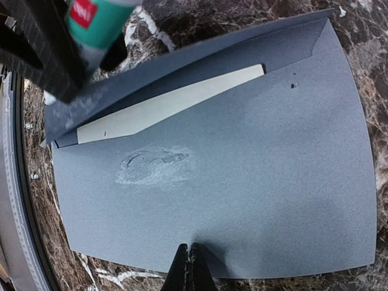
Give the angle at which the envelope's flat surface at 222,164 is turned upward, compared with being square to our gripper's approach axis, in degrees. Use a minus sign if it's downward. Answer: 25
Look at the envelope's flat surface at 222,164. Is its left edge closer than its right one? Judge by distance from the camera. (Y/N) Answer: N
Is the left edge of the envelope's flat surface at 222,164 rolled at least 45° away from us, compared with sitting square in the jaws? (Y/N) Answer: N
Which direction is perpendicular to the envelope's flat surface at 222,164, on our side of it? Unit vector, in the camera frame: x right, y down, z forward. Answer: [-0.44, 0.01, -0.90]
